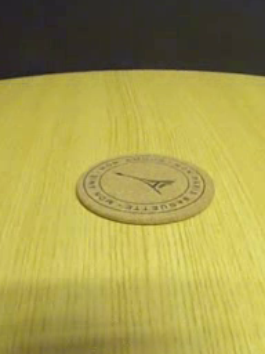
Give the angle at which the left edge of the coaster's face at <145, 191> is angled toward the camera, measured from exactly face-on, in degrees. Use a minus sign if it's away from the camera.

4

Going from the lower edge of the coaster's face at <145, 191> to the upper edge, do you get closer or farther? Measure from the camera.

farther

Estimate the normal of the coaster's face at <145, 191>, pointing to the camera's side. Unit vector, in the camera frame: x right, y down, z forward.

x=0.01, y=-0.85, z=-0.52

